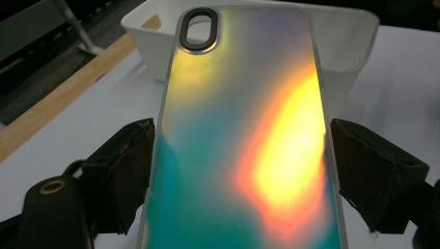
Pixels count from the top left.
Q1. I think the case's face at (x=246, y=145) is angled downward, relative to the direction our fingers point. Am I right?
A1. No

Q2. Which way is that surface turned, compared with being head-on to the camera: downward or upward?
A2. Upward

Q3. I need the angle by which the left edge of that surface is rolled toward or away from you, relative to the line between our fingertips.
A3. 3 deg away from me

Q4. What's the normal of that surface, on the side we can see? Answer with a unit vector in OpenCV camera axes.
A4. [-0.05, -0.40, -0.91]

